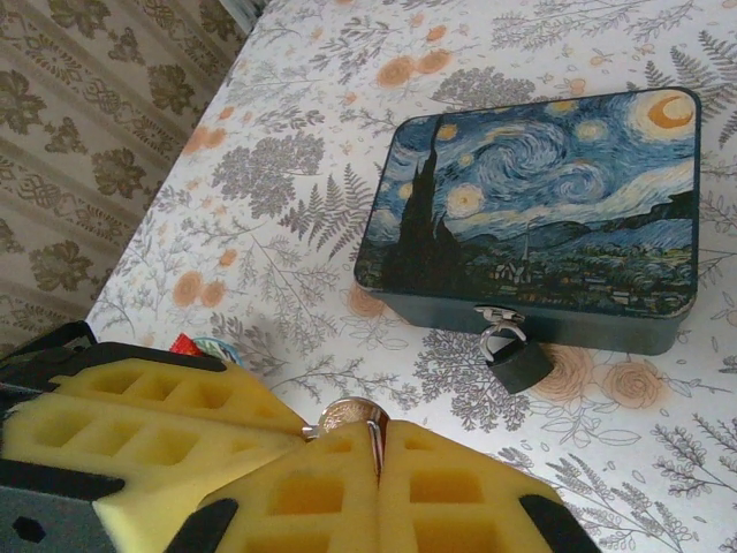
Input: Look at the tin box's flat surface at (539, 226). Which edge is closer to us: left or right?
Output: the right edge
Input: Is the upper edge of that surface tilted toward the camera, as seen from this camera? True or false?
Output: false
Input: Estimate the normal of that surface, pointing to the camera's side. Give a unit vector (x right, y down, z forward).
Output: (-0.44, -0.39, -0.81)
